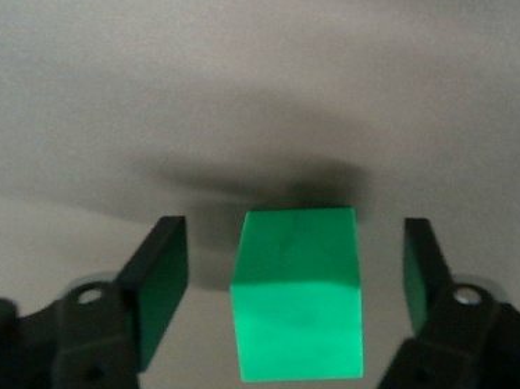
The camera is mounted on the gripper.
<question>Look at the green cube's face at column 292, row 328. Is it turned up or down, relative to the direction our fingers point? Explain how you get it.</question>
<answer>Normal (right, down, forward): (-0.12, 0.47, -0.87)
Fingers: (0.12, -0.32, 0.94)
Result: down</answer>
